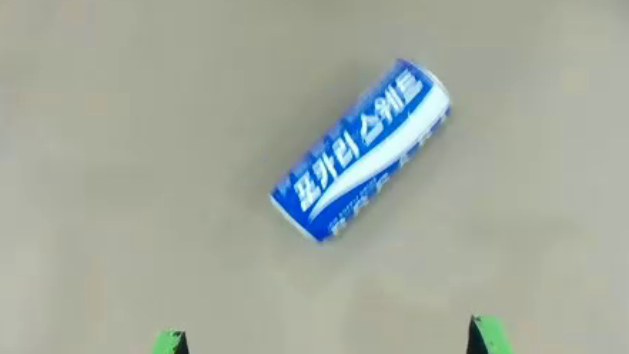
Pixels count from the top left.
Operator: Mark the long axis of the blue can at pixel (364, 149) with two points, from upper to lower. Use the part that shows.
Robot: (433, 76) and (293, 223)
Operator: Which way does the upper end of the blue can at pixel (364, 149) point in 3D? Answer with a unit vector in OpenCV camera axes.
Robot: [0.69, -0.72, -0.02]
